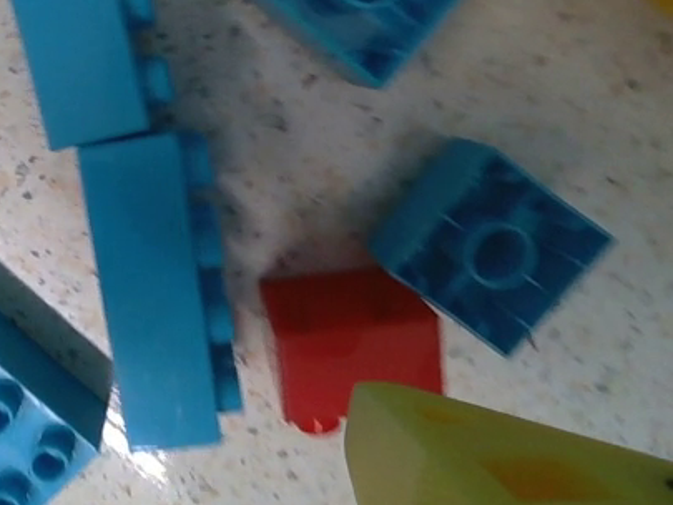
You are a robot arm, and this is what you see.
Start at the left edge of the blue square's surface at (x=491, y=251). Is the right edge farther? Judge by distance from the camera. yes
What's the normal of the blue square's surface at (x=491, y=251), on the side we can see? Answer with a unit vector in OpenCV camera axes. x=0.21, y=0.27, z=-0.94
